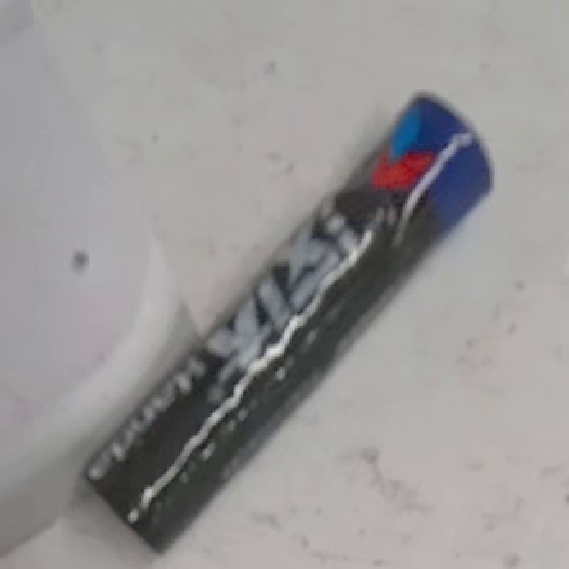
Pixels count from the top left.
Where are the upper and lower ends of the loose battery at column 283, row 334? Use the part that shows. column 472, row 127 and column 116, row 519
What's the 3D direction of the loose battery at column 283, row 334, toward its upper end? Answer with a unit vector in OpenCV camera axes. [0.68, -0.67, 0.30]
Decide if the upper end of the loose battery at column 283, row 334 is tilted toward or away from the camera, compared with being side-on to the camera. Away.
